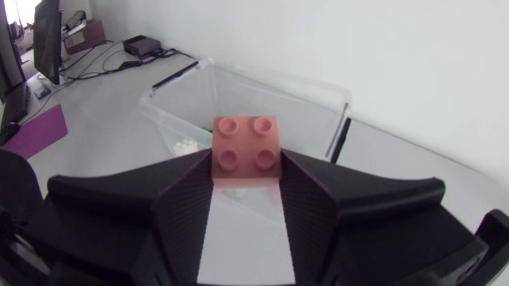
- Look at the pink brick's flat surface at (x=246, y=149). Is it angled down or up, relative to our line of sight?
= Up.
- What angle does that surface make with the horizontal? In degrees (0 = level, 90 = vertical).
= 31°.
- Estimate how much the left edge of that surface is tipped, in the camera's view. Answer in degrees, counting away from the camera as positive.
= 3
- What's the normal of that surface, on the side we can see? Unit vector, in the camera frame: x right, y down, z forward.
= [-0.02, -0.26, -0.97]
